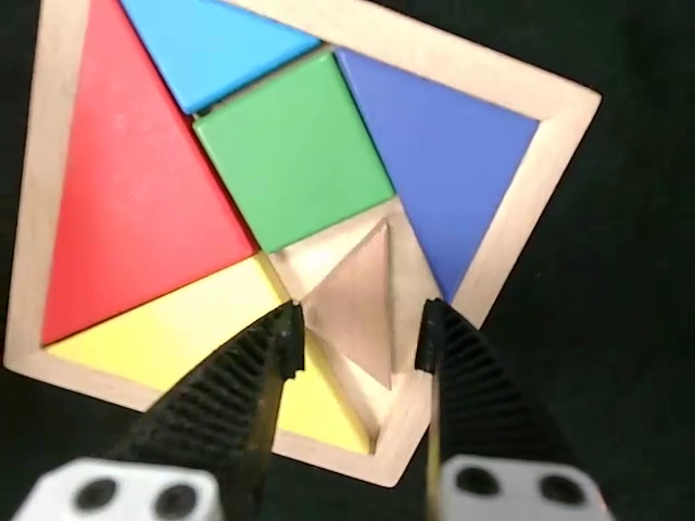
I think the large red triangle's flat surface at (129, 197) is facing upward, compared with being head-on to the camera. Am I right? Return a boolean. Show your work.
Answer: Normal (right, down, forward): x=-0.05, y=0.36, z=-0.93
Result: False
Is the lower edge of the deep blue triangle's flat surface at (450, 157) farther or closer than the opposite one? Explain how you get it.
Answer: Normal (right, down, forward): x=-0.02, y=0.36, z=-0.93
Result: Farther.
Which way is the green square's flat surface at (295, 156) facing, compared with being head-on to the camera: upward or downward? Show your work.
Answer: Normal (right, down, forward): x=-0.03, y=0.35, z=-0.94
Result: Down.
